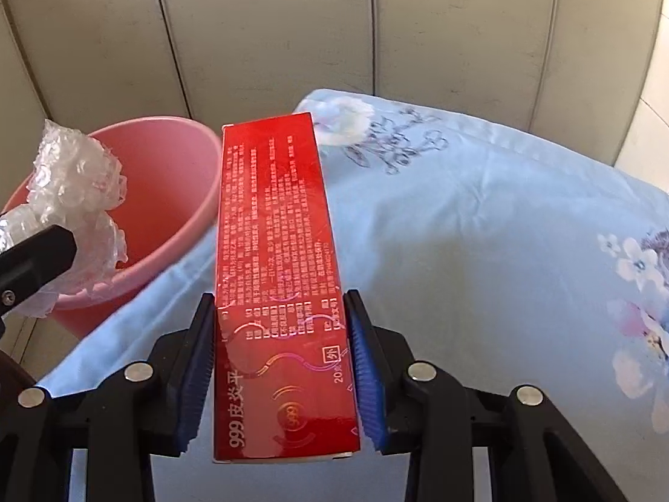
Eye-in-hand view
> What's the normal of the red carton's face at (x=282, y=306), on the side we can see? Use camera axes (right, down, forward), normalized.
[-0.05, -0.50, -0.87]
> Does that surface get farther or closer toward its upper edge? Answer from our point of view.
Farther
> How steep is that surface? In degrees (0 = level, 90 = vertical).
9 degrees
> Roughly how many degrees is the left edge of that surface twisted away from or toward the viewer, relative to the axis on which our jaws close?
Away from the viewer by 10 degrees
